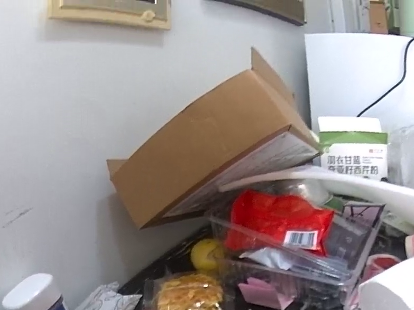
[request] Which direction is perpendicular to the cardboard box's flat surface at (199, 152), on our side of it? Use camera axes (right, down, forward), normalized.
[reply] (-0.42, -0.03, -0.91)
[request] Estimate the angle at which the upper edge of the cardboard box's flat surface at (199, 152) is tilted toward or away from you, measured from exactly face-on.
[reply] away from me by 2°
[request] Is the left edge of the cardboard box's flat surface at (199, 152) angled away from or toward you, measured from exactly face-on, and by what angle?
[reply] away from me by 26°
